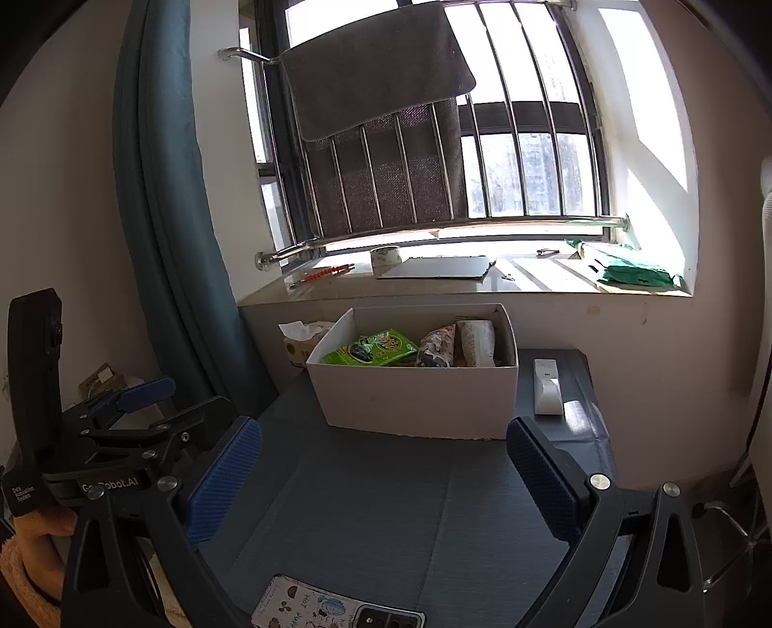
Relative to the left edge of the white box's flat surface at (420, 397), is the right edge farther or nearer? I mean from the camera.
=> nearer
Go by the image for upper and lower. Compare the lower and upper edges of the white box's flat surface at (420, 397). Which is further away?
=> the lower edge
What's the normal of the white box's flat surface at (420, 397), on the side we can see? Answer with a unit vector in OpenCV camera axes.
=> [-0.29, 0.40, -0.87]
